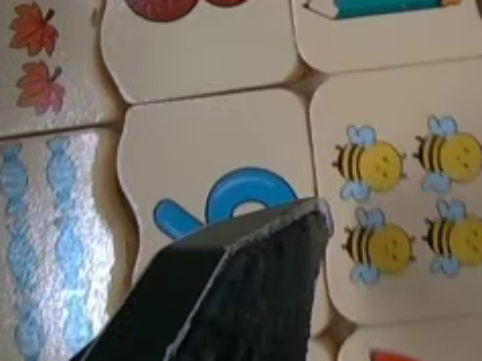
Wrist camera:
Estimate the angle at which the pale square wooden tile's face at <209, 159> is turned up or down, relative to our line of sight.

down by 1 deg

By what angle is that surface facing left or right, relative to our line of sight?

left by 25 deg

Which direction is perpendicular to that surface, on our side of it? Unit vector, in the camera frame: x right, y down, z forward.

(-0.39, 0.04, -0.92)

